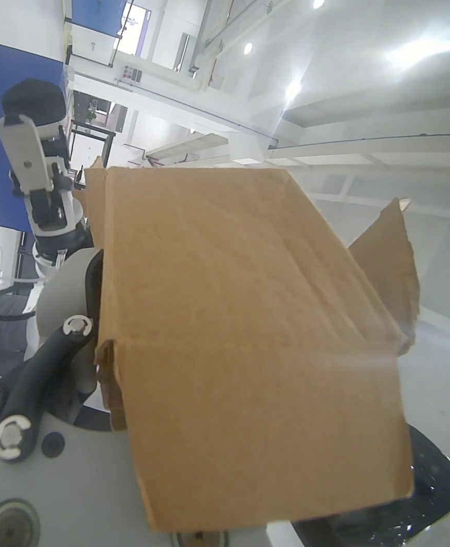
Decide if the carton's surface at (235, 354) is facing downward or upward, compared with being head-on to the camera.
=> up
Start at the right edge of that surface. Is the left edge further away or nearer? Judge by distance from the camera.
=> nearer
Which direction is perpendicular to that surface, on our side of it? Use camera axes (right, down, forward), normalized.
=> [0.36, -0.54, -0.76]
